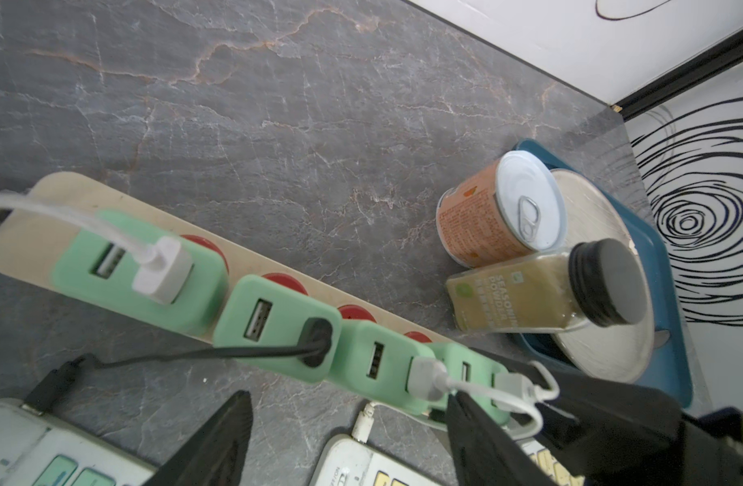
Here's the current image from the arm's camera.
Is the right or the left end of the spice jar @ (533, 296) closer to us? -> Right
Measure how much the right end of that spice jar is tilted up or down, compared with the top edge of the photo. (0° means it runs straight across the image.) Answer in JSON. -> {"direction": "up", "degrees": 9}
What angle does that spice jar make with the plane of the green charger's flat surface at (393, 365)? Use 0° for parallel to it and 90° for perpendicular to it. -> 82°
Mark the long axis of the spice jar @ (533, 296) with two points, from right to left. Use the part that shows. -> (644, 279) and (451, 308)
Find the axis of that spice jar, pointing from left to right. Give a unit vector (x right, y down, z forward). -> [0.52, -0.30, -0.80]
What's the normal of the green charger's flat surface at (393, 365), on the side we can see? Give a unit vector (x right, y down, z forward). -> [0.42, -0.22, -0.88]
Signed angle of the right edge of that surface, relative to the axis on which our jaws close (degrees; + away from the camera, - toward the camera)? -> 21
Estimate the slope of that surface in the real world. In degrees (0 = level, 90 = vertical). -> 3°
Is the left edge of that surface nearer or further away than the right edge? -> Nearer
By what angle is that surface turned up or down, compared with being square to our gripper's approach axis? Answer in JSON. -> {"direction": "up", "degrees": 40}
